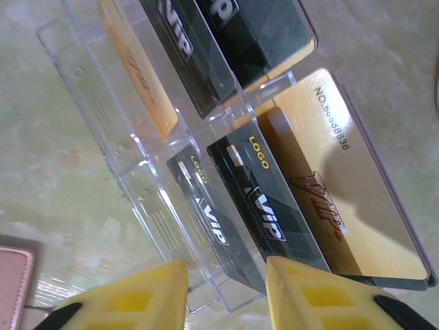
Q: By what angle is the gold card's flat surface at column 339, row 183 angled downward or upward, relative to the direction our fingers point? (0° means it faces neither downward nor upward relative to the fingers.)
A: down by 7°
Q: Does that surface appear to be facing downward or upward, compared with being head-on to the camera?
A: down
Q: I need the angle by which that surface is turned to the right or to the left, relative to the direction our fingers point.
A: left by 43°
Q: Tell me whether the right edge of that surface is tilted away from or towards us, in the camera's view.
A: towards
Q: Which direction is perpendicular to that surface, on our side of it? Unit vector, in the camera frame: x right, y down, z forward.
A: x=-0.68, y=0.40, z=-0.61
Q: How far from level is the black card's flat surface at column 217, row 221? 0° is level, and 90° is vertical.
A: 70°
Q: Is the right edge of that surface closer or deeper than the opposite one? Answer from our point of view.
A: closer
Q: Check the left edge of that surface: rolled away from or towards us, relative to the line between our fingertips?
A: away
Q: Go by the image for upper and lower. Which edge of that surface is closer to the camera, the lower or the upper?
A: upper
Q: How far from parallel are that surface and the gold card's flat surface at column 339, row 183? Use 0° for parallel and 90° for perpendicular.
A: 11°
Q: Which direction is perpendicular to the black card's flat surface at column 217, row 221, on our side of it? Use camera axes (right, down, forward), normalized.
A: x=-0.79, y=0.43, z=-0.44
